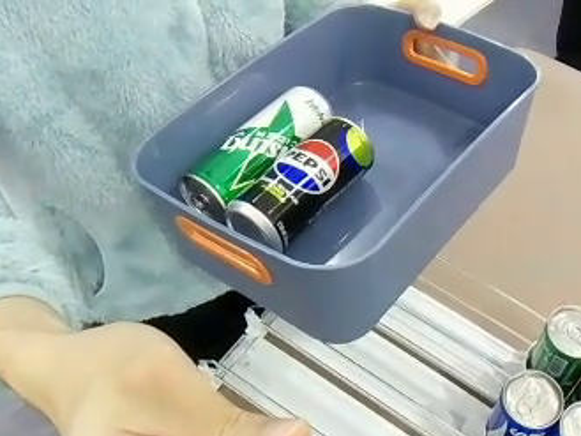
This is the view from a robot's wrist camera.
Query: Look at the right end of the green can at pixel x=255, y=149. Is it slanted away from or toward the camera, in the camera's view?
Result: away
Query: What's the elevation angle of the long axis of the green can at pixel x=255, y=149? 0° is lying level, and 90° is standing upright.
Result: 0 deg
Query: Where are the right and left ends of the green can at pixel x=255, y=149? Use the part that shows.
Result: x=321, y=94 and x=190, y=206
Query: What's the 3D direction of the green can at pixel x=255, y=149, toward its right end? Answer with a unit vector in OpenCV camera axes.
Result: [0.64, -0.62, 0.44]
